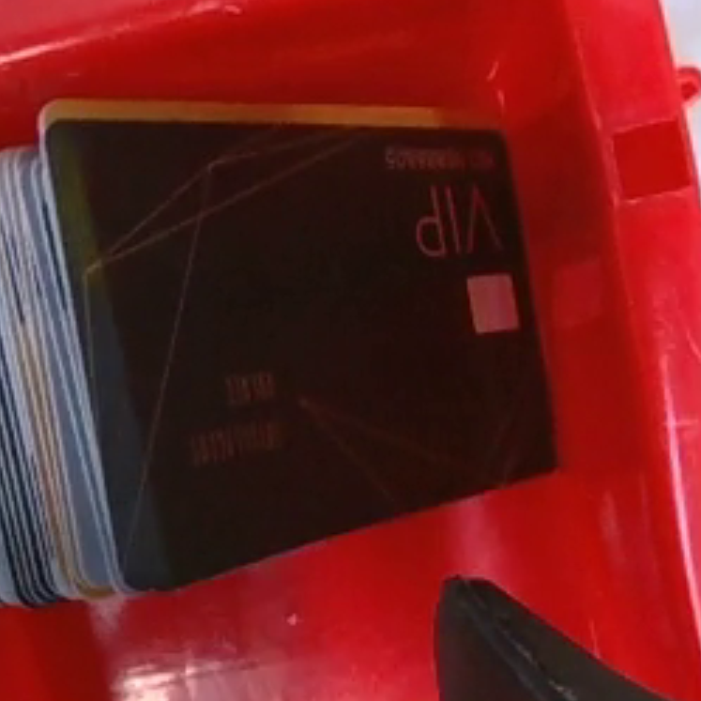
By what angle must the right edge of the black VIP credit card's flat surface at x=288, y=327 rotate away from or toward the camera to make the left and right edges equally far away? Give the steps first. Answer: Normal (right, down, forward): x=0.65, y=-0.03, z=-0.76
Result: Turn it 38 degrees toward the camera
